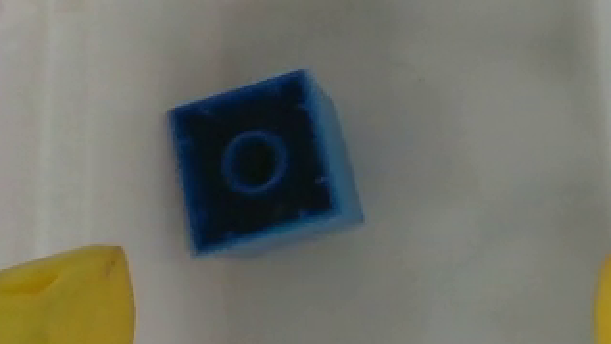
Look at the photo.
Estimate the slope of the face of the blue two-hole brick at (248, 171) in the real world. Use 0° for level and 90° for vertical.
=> 10°
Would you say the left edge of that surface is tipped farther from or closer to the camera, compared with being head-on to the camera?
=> farther
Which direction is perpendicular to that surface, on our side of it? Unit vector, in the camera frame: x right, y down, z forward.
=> (-0.16, 0.04, -0.99)
